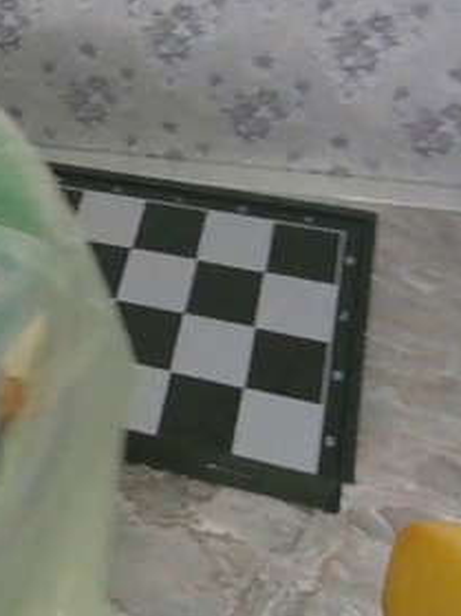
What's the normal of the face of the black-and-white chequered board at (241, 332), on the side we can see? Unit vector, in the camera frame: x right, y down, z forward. [0.10, -0.56, -0.83]
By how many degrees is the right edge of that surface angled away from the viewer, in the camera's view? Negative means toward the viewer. 7
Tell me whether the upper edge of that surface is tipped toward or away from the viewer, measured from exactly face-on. away
